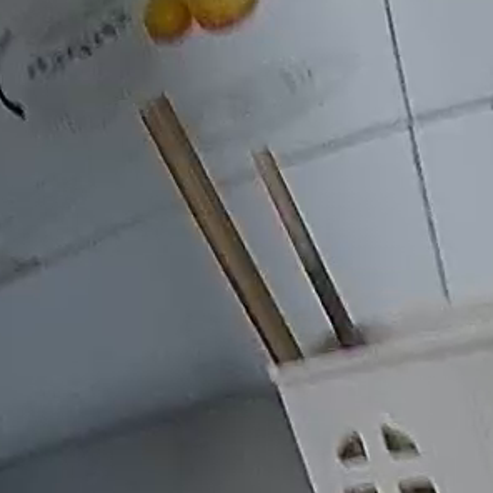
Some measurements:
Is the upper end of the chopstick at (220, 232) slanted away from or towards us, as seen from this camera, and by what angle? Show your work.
Ends: upper (150, 100); lower (291, 364)
Axis, lower to upper (right, down, forward): x=-0.48, y=-0.88, z=0.05
Result: away by 4 degrees
